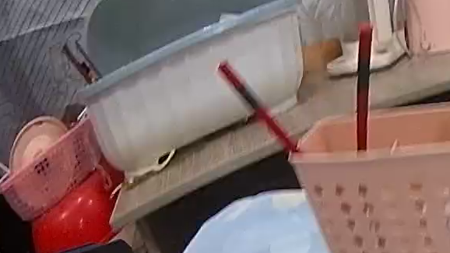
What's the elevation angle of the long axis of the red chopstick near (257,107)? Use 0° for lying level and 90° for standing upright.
67 degrees

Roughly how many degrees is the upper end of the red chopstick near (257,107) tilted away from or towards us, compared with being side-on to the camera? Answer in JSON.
{"direction": "towards", "degrees": 8}

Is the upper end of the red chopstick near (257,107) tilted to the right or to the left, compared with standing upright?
left

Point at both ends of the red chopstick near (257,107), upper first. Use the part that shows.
(220,63) and (296,151)

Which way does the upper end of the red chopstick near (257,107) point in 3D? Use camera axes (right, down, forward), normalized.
x=-0.70, y=-0.70, z=-0.12

